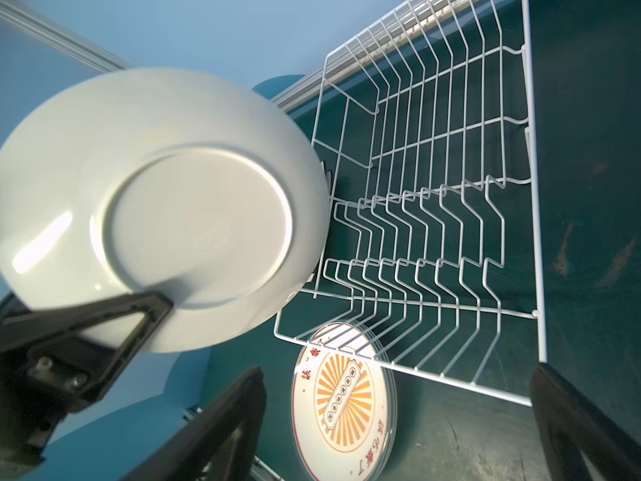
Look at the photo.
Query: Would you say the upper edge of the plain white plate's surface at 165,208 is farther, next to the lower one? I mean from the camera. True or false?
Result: false
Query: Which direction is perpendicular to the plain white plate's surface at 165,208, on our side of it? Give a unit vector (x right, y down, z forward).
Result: x=0.24, y=0.24, z=-0.94
